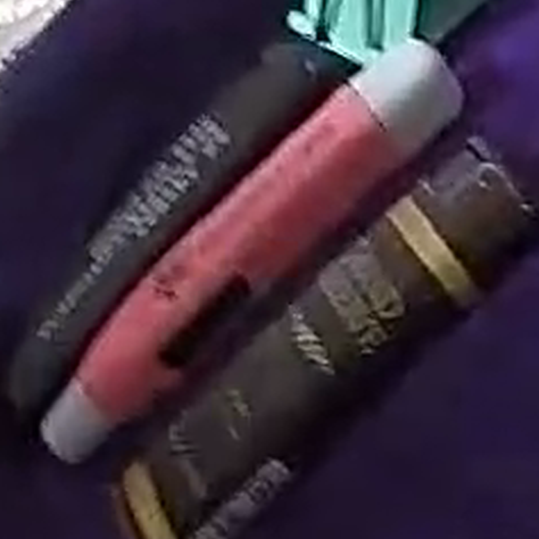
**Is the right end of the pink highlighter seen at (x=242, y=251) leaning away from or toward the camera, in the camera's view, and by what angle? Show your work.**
Ends: right (x=448, y=63); left (x=51, y=453)
Axis, left to right (right, down, forward): (0.74, -0.66, -0.10)
Result: 6 degrees toward

